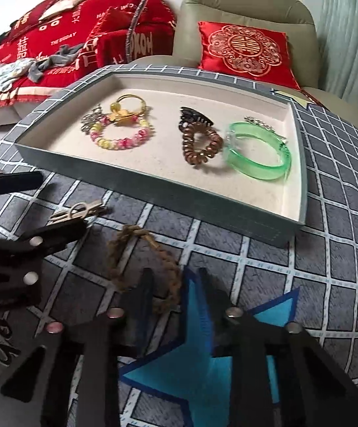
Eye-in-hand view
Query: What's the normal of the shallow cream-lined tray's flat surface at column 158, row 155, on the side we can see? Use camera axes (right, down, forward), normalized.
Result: (0.02, -0.54, -0.84)
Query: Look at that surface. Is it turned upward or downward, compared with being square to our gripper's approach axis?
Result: up
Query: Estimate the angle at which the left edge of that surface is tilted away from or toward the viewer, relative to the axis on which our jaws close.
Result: 0°
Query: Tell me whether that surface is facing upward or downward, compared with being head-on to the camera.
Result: up
